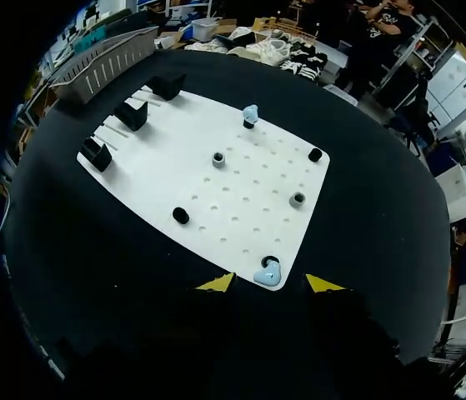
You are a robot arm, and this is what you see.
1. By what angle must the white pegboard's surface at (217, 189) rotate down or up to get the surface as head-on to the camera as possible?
turn it down by 24°
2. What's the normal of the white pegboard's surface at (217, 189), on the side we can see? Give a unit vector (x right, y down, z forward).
[0.03, -0.36, -0.93]
